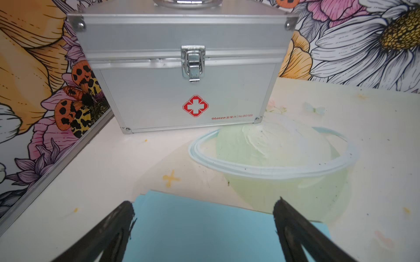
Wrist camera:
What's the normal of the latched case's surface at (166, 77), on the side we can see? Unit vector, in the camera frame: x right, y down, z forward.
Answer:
(0.16, 0.71, -0.69)
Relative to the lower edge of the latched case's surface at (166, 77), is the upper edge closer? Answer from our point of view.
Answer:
Yes
